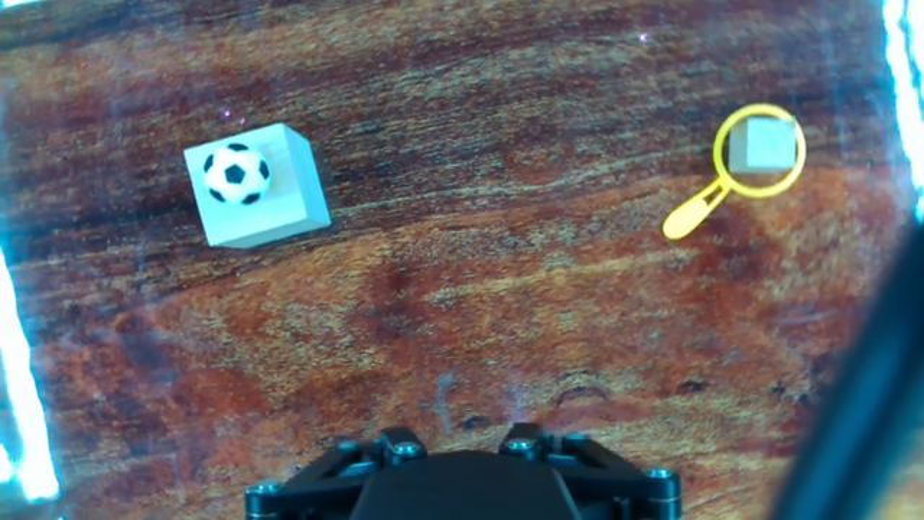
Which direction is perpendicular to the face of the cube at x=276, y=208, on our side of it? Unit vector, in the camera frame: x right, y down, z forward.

[0.02, 0.00, -1.00]

